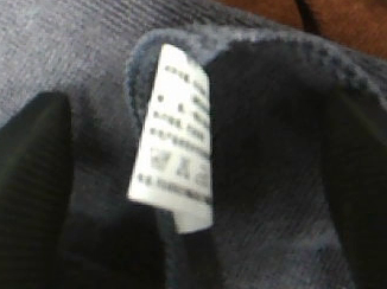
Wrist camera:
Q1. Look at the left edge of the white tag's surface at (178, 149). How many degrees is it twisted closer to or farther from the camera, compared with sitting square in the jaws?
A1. closer by 50 degrees

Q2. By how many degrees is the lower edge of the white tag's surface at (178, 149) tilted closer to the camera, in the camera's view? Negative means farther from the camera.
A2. 2

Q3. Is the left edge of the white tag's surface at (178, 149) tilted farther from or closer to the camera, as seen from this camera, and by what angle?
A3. closer by 50 degrees

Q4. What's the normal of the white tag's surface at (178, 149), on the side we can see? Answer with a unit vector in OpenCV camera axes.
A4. x=0.78, y=-0.03, z=-0.62

